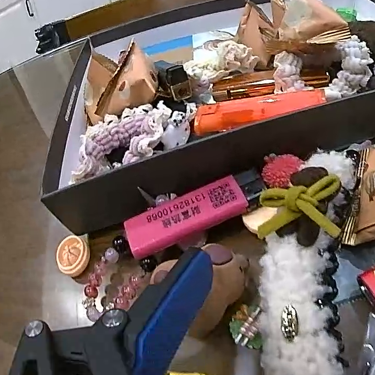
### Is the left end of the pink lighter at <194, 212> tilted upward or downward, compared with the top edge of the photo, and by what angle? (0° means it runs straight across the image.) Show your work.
Ends: left <127, 243>; right <262, 182>
Result: Downward by 24°

